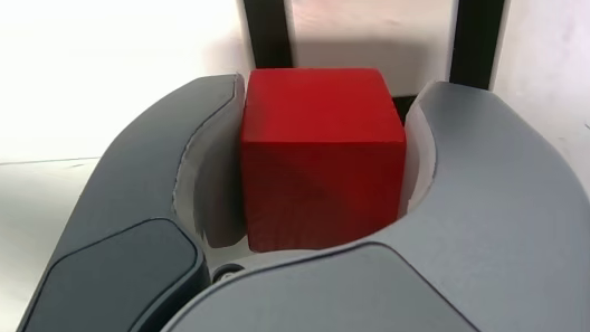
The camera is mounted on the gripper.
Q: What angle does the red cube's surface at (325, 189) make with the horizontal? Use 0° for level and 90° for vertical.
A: 11 deg
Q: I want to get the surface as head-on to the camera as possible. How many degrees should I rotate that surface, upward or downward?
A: turn it up by 36 deg
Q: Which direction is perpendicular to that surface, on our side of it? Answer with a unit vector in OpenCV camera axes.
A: x=0.02, y=0.55, z=-0.84
